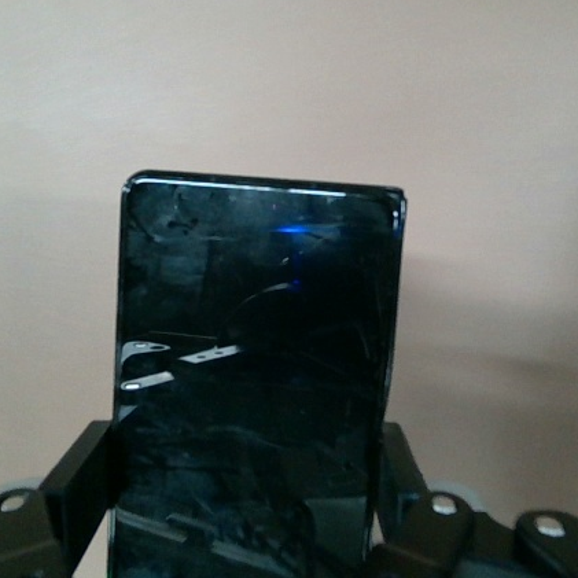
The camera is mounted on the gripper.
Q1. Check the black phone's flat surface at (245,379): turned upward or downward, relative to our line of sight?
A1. Downward.

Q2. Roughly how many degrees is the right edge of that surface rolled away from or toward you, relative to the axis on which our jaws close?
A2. Toward me by 5 deg.

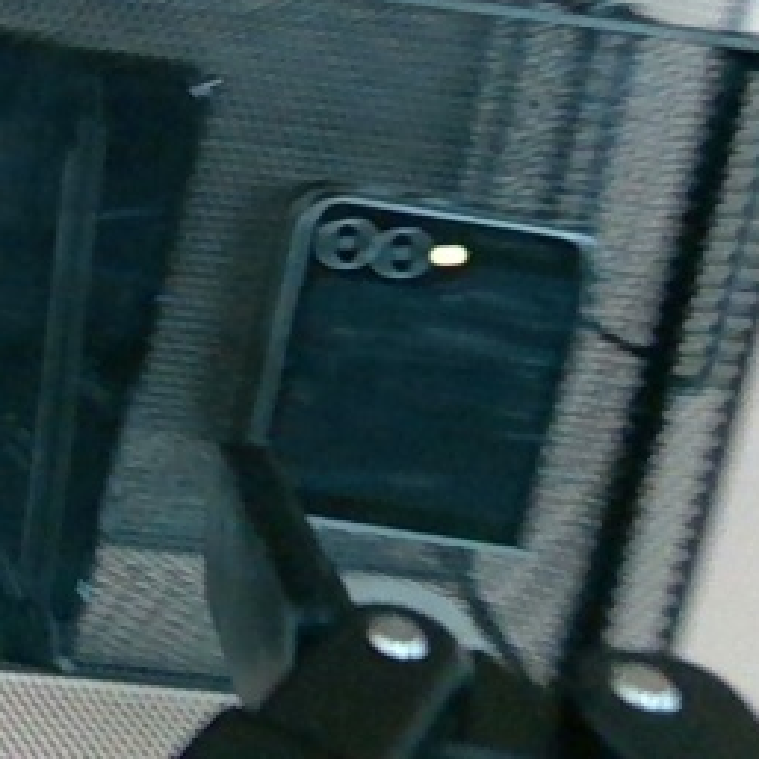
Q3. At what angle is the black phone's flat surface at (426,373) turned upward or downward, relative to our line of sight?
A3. Downward by 27 deg.

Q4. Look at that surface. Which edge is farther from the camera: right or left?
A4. The right edge.

